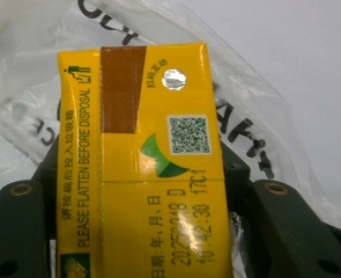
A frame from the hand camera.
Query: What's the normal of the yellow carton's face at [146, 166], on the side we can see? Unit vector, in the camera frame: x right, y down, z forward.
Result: x=0.16, y=-0.23, z=-0.96
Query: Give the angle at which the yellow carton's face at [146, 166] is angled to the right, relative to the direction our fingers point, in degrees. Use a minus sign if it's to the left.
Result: -3
